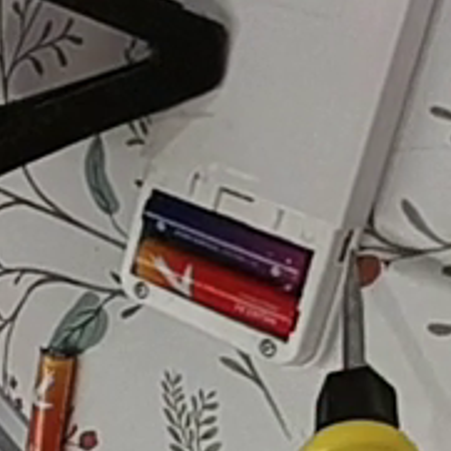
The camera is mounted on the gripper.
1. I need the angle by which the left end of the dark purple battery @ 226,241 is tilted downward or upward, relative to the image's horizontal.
22° up
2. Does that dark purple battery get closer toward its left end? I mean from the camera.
no
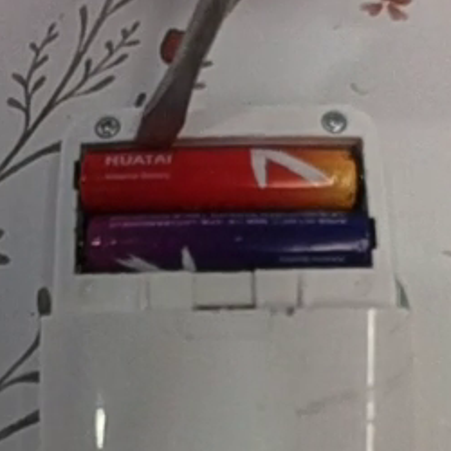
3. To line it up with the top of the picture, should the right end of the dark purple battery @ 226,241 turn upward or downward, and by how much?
turn it 1° down
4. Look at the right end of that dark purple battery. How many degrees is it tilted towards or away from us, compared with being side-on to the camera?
0°
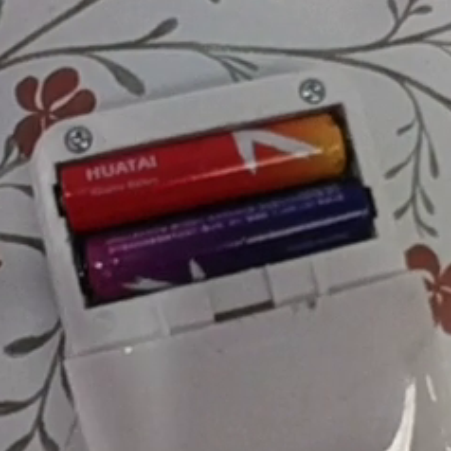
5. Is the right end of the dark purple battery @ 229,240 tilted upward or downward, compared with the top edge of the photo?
up
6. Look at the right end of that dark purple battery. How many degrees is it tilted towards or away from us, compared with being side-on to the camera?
6° away
